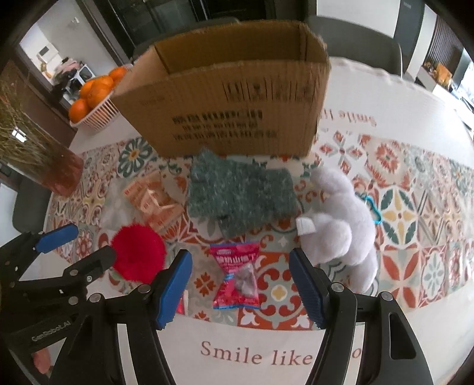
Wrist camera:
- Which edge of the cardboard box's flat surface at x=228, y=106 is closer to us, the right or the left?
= The right edge
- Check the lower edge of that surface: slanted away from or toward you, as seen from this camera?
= Away from me
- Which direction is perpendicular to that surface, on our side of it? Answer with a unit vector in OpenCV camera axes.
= [-0.10, 0.94, -0.33]
